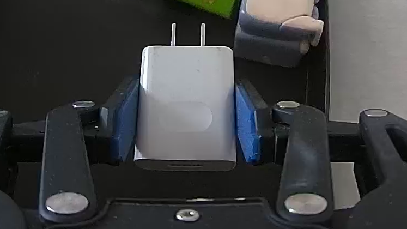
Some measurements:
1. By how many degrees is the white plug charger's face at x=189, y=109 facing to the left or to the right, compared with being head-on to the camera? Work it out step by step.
Normal (right, down, forward): (0.03, -0.35, -0.94)
Result: 0°
